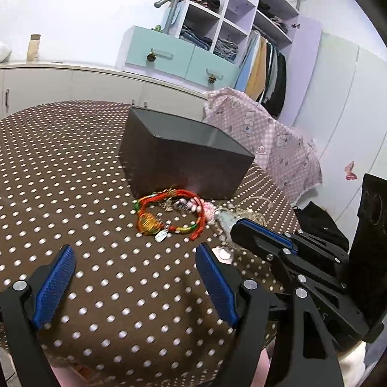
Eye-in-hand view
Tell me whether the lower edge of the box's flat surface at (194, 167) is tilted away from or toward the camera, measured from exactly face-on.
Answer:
away from the camera
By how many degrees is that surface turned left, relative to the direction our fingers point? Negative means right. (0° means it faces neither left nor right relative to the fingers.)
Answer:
-16
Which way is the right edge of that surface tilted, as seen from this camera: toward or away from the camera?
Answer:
away from the camera
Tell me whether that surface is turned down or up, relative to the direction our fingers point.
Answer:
down
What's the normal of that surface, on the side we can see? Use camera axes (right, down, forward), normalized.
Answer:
(0.45, 0.65, -0.61)
